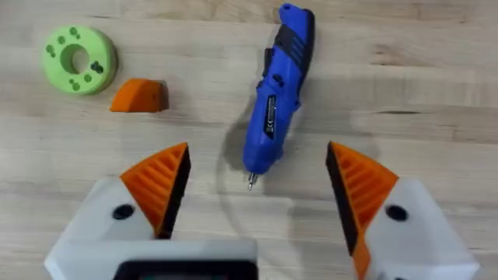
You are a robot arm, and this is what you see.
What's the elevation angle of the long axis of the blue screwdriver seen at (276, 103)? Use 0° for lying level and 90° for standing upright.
3 degrees.

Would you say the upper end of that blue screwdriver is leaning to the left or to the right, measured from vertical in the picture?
Right.

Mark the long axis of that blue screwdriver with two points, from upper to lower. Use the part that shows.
(305, 8) and (249, 189)

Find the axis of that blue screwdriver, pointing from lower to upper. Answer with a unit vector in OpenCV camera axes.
[0.30, -0.95, -0.05]

